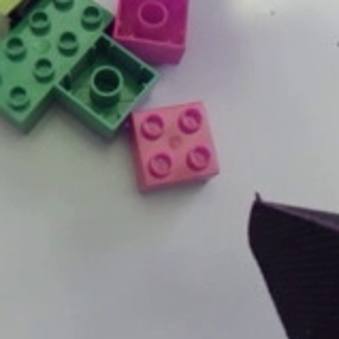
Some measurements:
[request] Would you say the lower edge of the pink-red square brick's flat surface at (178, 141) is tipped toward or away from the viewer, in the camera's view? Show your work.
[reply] Normal (right, down, forward): [0.17, -0.20, -0.97]
Result: Toward
